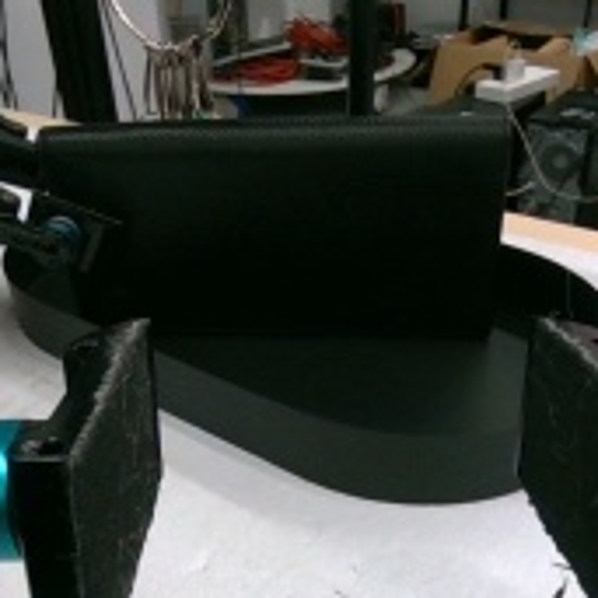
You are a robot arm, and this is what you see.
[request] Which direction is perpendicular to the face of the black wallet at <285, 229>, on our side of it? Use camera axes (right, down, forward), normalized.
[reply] x=-0.11, y=0.44, z=-0.89
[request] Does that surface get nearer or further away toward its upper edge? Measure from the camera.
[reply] nearer
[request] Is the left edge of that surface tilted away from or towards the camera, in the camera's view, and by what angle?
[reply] 8 degrees away
